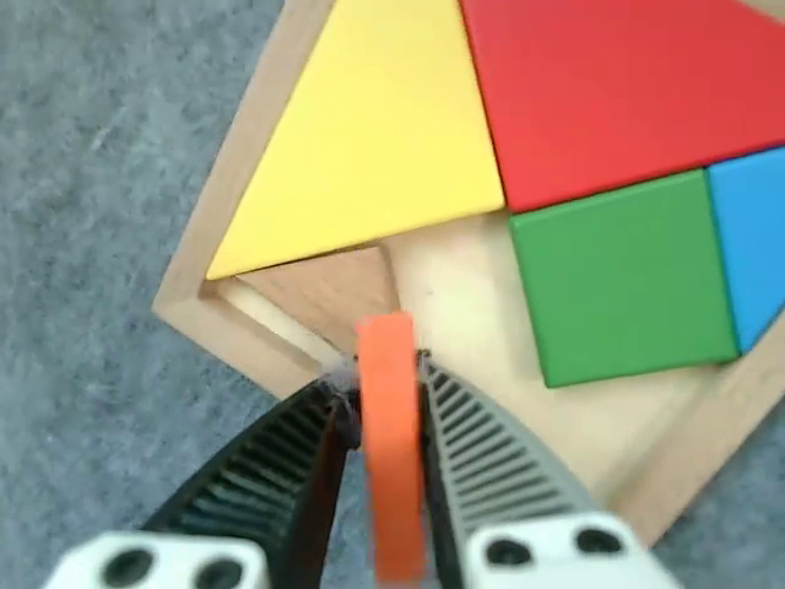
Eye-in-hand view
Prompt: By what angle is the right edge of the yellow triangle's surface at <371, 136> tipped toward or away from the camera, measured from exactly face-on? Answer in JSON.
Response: {"direction": "toward", "degrees": 16}

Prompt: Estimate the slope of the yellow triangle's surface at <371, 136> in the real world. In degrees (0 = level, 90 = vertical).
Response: 0°

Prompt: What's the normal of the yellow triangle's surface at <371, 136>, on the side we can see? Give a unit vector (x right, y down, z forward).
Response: [-0.24, 0.16, -0.96]

